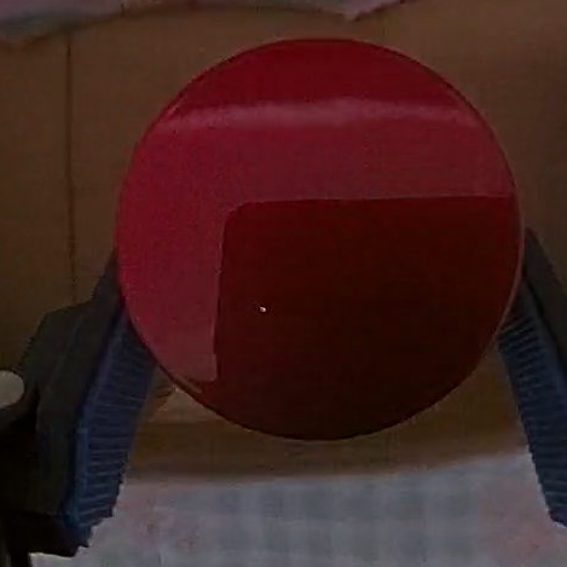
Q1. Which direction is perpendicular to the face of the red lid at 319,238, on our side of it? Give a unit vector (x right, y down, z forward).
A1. [-0.07, 0.07, -1.00]

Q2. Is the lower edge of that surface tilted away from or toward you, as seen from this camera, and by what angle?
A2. Away by 1°.

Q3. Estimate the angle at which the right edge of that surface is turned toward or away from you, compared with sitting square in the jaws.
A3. Toward by 1°.

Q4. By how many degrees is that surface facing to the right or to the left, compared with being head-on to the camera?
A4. Left by 1°.

